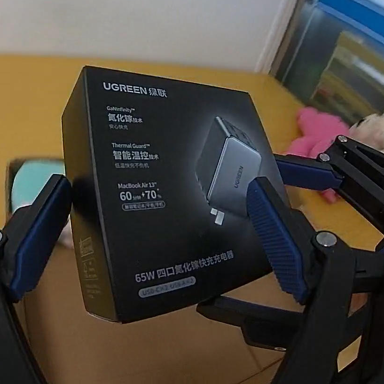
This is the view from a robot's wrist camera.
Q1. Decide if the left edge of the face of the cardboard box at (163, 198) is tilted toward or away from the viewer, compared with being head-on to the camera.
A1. Toward

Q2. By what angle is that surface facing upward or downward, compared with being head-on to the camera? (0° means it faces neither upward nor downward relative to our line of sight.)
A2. Up by 9°

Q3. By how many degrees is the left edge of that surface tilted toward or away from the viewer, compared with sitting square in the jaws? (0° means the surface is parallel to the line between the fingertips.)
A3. Toward by 25°

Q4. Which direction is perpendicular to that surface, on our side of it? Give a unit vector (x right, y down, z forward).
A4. (0.53, -0.16, -0.83)

